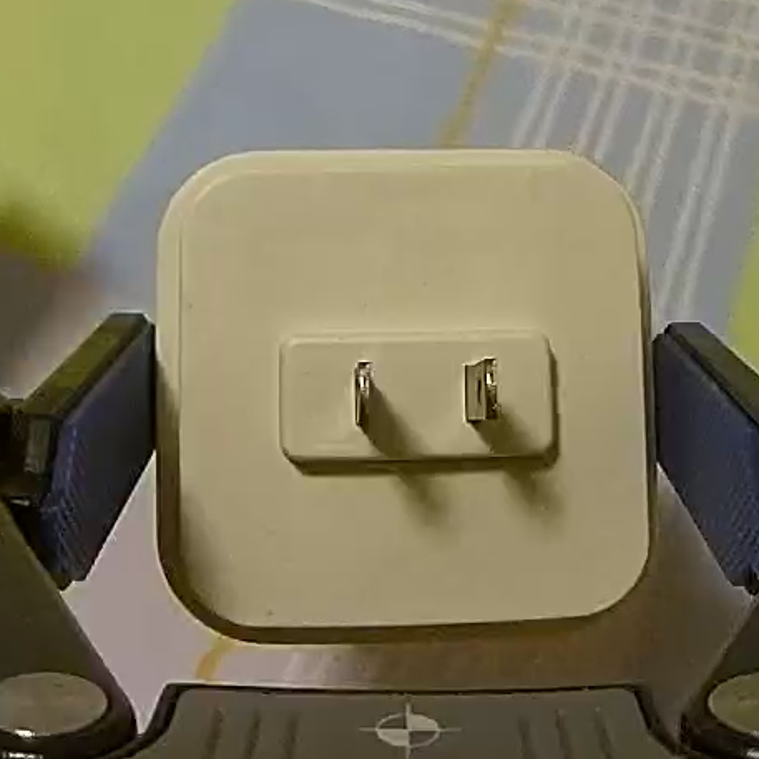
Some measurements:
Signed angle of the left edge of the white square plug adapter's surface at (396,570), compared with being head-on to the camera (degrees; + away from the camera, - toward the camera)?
-4

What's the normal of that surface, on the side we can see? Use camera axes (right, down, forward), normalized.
[0.05, -0.08, -1.00]

